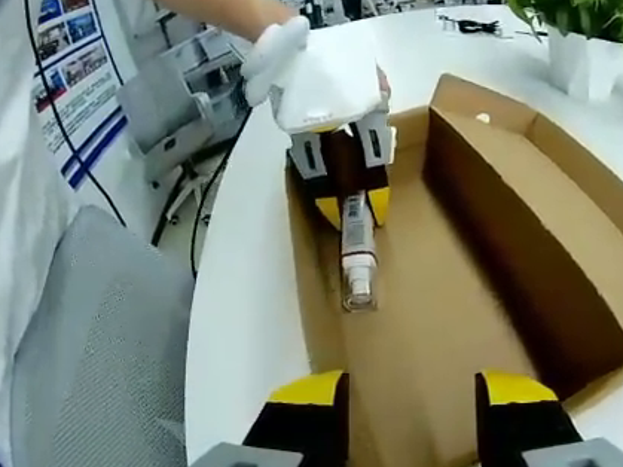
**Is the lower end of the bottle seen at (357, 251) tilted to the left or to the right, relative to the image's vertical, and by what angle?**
to the right by 2°

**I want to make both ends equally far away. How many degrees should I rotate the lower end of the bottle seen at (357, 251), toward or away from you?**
turn it away from me by 29°

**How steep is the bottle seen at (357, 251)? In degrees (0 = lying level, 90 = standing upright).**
11°

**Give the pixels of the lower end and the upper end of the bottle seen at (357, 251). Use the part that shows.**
(360, 310) and (356, 192)

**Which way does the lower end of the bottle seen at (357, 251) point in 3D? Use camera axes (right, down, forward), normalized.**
x=-0.05, y=0.85, z=-0.52

